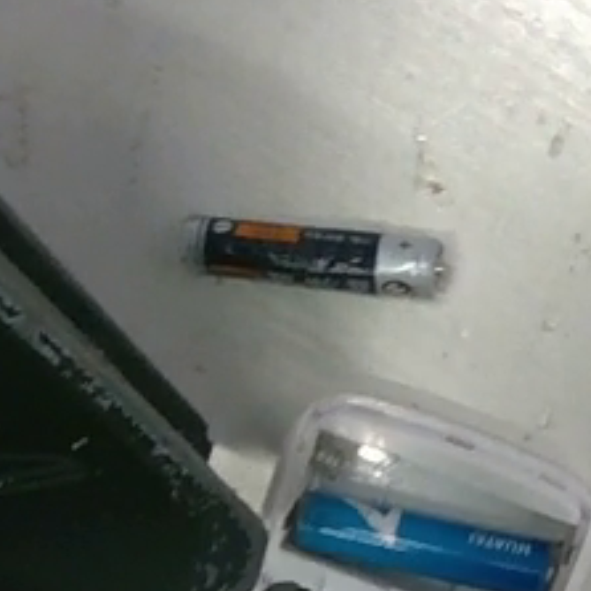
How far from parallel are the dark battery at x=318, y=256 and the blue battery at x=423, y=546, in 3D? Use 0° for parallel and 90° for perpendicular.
6°
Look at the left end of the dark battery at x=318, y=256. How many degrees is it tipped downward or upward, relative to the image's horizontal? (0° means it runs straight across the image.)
up by 6°
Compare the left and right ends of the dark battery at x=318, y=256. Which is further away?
left
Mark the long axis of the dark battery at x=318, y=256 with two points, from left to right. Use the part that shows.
x=188, y=243 and x=444, y=270
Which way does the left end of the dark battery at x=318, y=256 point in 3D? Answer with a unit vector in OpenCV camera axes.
x=-0.97, y=-0.09, z=0.22
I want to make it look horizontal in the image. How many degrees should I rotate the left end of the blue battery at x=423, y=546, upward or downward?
turn it down by 13°
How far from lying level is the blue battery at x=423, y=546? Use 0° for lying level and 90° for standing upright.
1°
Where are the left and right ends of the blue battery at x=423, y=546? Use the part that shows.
x=293, y=516 and x=553, y=576
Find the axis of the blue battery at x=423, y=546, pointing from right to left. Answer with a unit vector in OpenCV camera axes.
x=-0.95, y=-0.20, z=0.24
